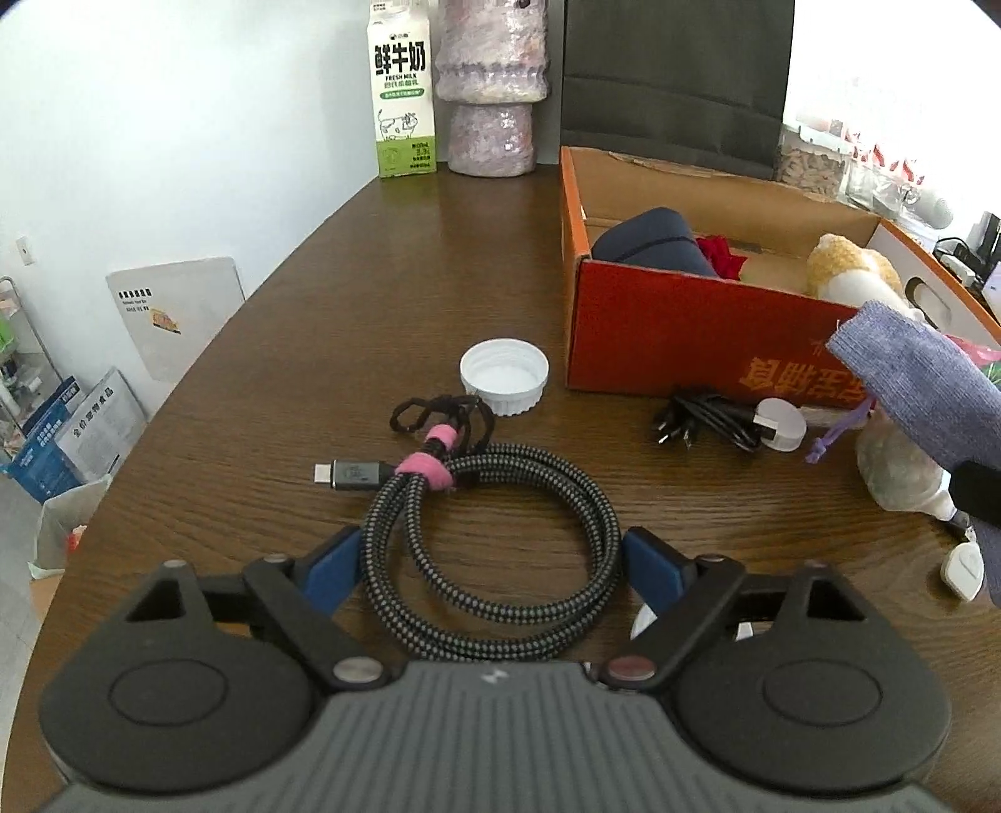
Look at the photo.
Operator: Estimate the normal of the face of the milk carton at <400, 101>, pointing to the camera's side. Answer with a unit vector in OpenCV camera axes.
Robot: x=0.14, y=0.66, z=-0.73
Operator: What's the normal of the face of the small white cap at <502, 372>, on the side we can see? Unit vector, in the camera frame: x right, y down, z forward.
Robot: x=0.00, y=-0.67, z=-0.74
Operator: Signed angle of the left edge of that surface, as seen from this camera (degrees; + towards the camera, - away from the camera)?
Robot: 0
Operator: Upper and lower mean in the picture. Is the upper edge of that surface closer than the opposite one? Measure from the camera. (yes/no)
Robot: no
